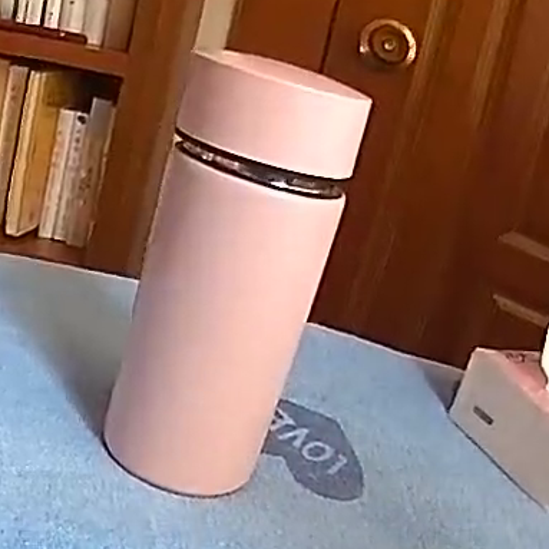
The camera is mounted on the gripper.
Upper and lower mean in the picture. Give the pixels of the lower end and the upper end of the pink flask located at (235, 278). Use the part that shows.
(170, 490) and (293, 66)
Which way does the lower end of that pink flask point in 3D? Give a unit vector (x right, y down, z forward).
x=-0.30, y=0.90, z=0.31
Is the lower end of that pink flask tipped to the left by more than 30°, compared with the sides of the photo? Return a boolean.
False
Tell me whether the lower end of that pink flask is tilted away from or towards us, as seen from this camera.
Away from us
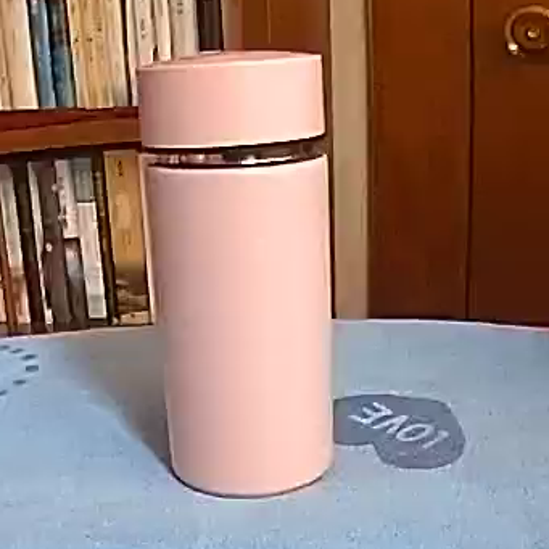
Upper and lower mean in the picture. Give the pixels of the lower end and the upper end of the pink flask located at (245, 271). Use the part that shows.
(258, 494) and (231, 52)
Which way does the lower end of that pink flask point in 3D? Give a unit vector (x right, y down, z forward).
x=0.05, y=0.97, z=0.25
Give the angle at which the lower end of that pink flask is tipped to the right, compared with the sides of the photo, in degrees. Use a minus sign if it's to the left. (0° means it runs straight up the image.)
4
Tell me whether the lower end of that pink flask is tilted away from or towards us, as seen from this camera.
Away from us
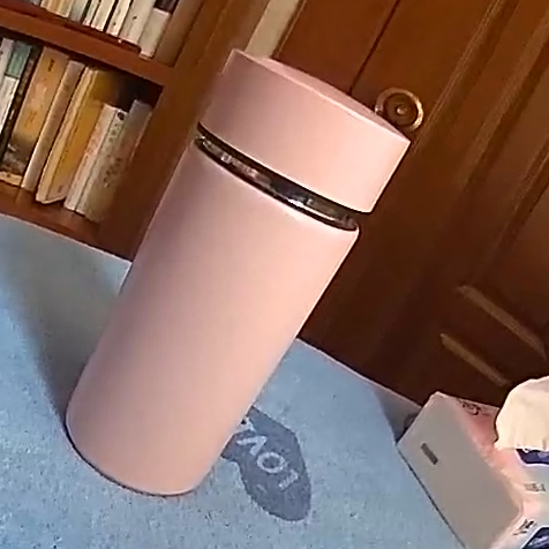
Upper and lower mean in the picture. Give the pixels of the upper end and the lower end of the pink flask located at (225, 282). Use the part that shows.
(325, 83) and (121, 484)
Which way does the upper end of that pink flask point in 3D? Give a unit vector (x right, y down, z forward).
x=0.46, y=-0.84, z=-0.30
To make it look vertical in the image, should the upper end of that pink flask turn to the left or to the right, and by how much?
Turn it 27° to the left
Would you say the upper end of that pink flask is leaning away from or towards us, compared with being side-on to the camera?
Towards us
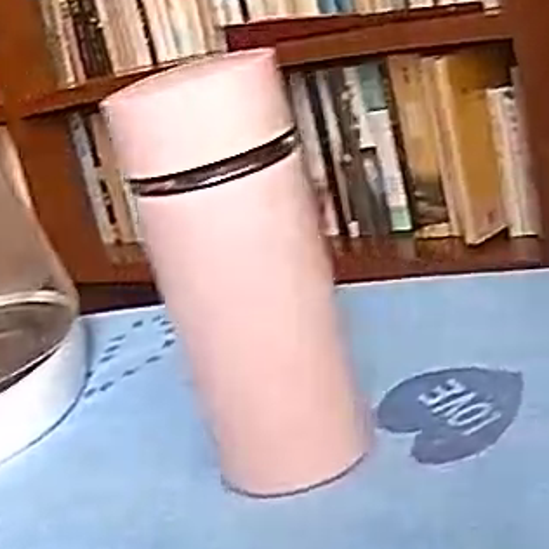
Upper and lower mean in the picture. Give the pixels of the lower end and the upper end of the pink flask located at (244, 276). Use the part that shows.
(311, 487) and (181, 66)
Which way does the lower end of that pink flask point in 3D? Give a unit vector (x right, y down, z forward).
x=0.27, y=0.92, z=0.29
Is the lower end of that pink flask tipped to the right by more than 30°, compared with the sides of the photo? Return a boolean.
False
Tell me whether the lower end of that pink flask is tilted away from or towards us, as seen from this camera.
Away from us
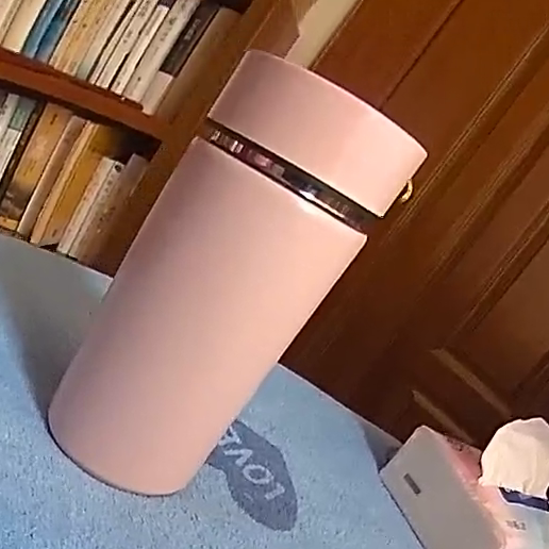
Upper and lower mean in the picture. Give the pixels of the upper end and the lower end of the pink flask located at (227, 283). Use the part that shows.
(364, 102) and (97, 478)
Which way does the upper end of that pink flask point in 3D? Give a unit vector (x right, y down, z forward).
x=0.57, y=-0.80, z=-0.20
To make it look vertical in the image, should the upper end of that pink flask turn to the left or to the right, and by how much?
Turn it 35° to the left
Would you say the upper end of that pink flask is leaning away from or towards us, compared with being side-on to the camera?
Towards us
